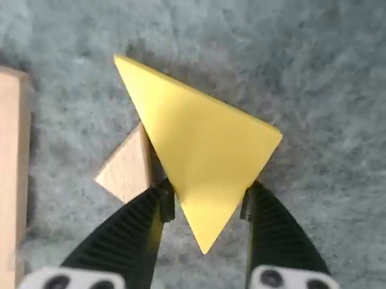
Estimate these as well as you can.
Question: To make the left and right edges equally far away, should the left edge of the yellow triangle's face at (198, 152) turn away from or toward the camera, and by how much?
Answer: turn it toward the camera by 4°

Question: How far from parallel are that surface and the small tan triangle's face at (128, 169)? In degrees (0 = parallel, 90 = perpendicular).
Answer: 1°

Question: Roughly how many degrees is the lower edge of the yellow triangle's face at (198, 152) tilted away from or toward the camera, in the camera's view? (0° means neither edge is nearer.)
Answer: away from the camera by 25°

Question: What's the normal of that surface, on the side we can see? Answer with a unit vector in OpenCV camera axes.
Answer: [-0.08, 0.39, -0.92]

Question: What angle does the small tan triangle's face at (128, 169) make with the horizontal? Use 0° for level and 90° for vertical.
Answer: 2°

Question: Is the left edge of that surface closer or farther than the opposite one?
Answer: farther

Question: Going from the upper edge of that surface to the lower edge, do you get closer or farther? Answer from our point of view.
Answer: farther

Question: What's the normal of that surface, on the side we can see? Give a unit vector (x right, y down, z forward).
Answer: [-0.08, 0.38, -0.92]

